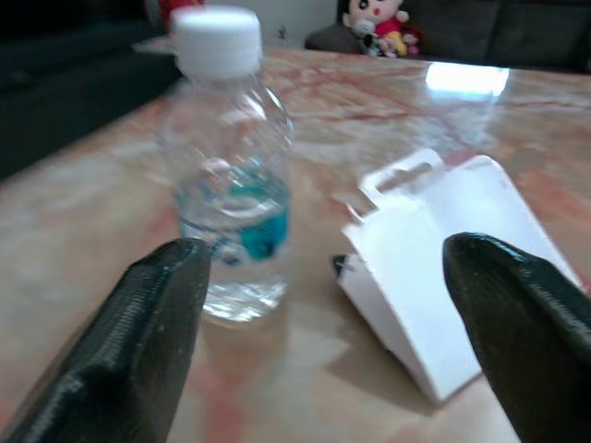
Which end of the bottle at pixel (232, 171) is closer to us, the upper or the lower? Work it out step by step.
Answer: Ends: lower (258, 318); upper (204, 6)
Axis, upper to lower (right, down, forward): [0.08, 0.87, 0.48]
Result: Upper
